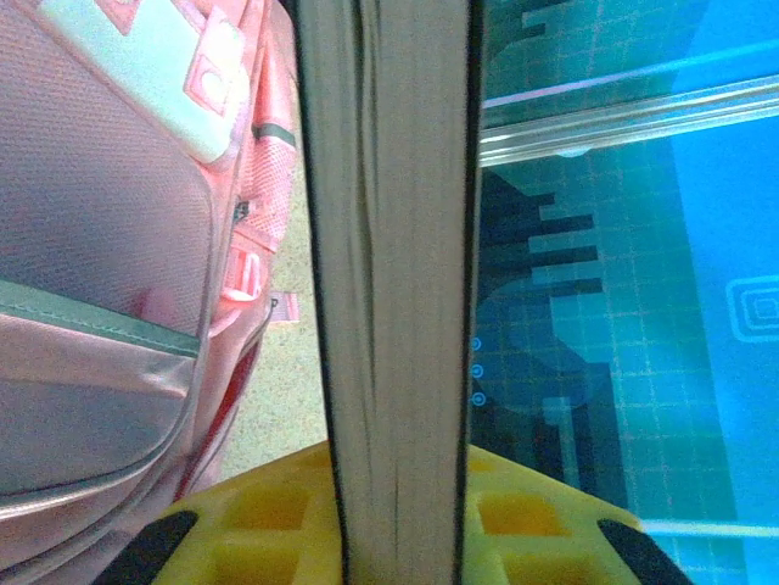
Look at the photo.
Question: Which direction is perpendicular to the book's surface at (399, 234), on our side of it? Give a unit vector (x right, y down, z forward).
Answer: (-0.13, 0.18, -0.97)

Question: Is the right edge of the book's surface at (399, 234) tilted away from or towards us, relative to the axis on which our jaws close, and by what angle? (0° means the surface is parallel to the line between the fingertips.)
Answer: Towards us by 6°.

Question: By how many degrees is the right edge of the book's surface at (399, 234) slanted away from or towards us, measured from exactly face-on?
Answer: Towards us by 6°.

